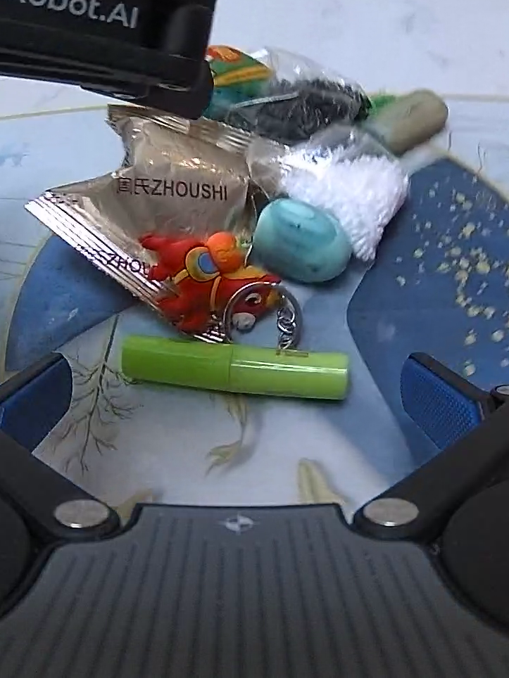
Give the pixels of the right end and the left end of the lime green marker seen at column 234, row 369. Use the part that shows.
column 348, row 379 and column 121, row 354
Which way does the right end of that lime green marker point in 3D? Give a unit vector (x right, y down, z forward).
x=0.98, y=0.09, z=-0.17
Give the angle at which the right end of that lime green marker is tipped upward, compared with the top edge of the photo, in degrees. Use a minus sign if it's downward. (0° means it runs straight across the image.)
-6
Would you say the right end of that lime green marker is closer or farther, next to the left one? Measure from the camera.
Closer.
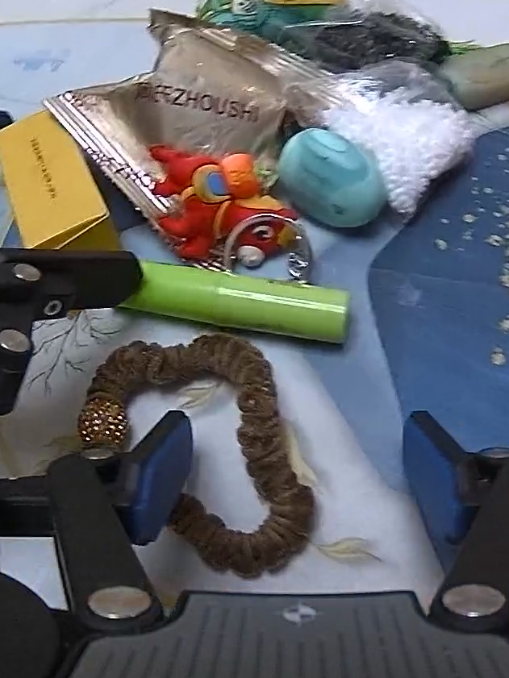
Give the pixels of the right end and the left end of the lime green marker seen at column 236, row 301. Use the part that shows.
column 347, row 322 and column 125, row 279
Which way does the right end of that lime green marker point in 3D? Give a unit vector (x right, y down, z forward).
x=0.96, y=0.19, z=-0.22
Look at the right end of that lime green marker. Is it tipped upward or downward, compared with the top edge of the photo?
Down.
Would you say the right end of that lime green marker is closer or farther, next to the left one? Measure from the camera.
Closer.
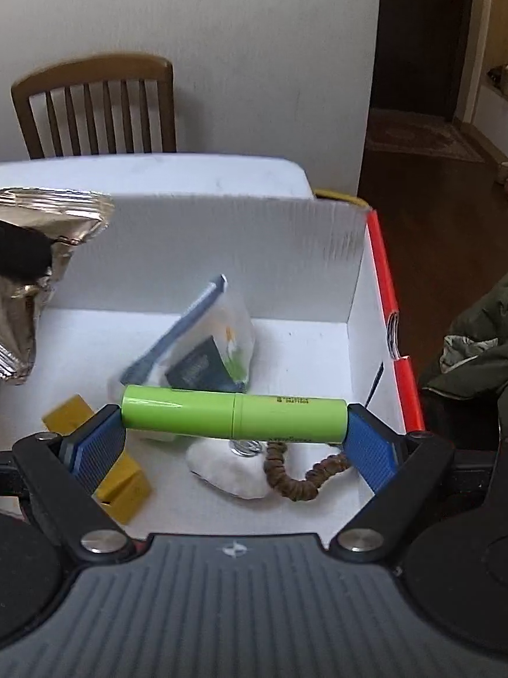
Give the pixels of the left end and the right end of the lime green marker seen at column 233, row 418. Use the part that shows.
column 120, row 407 and column 347, row 424
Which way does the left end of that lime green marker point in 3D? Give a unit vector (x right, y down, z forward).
x=-1.00, y=-0.08, z=-0.03
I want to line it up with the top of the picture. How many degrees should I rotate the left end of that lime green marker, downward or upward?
Turn it down by 4 degrees.
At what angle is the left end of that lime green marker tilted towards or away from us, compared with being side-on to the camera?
0 degrees.
